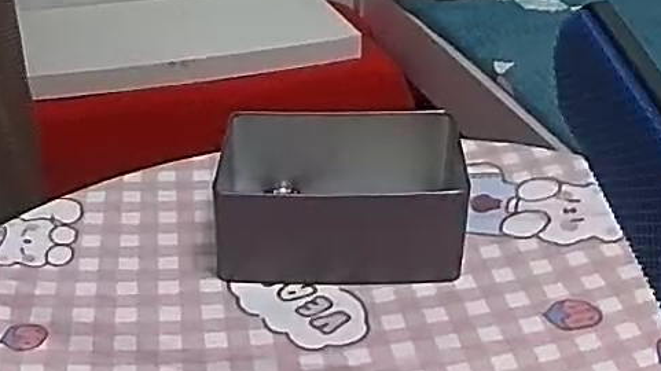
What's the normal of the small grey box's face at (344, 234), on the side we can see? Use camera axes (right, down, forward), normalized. (-0.01, 0.57, -0.82)
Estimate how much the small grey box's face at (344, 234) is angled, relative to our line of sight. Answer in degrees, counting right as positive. 0
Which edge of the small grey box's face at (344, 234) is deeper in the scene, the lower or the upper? lower
